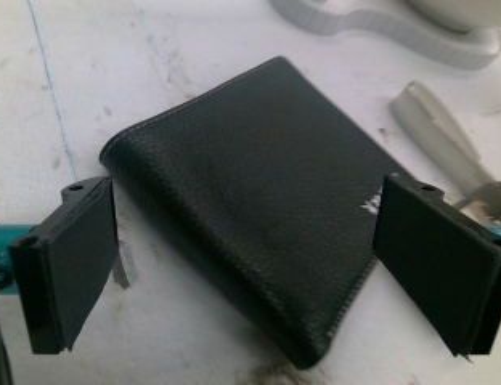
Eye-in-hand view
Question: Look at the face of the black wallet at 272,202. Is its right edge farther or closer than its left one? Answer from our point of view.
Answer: farther

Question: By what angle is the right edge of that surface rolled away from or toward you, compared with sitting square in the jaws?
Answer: away from me by 18 degrees

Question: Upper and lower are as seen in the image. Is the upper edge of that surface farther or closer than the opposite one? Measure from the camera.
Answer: farther

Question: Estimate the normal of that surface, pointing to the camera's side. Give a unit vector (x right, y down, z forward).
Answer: [0.39, -0.52, -0.76]

